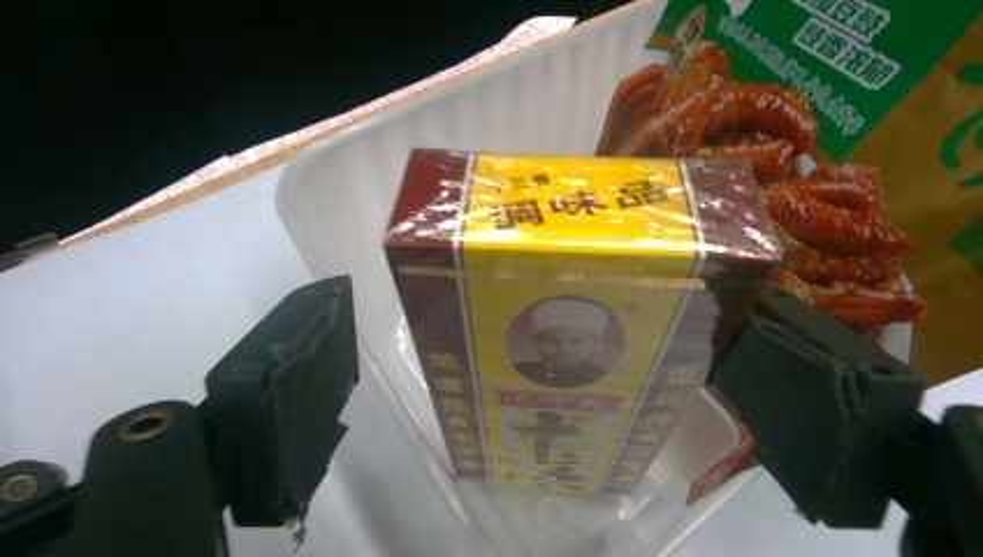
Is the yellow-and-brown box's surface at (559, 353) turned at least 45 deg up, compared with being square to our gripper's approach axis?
no
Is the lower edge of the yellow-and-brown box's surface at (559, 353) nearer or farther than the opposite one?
farther
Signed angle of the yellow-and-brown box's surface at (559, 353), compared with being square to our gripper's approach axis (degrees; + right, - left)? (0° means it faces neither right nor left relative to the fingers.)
-6
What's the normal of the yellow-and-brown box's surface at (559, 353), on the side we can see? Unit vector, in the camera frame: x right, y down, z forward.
[-0.09, 0.78, -0.62]
